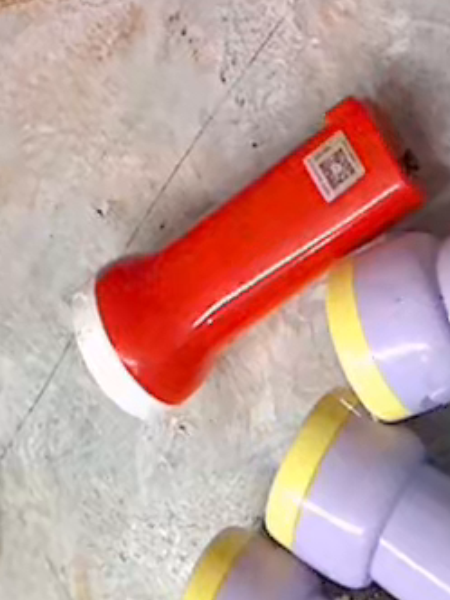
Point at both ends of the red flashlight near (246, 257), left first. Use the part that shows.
(94, 380) and (393, 138)

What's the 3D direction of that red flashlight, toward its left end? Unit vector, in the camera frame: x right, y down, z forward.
x=-0.77, y=0.56, z=0.30

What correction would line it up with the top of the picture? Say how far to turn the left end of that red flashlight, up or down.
turn it up by 39°

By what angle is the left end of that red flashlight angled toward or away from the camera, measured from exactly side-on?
away from the camera by 16°

